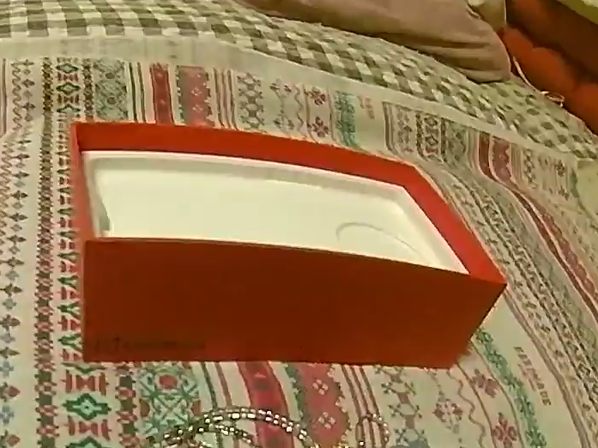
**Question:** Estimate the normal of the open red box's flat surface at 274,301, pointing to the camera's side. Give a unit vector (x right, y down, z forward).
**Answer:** (0.33, 0.56, -0.76)

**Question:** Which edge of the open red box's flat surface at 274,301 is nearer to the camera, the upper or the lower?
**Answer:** the upper edge

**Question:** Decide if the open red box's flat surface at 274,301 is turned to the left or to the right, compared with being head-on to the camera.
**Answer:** to the right

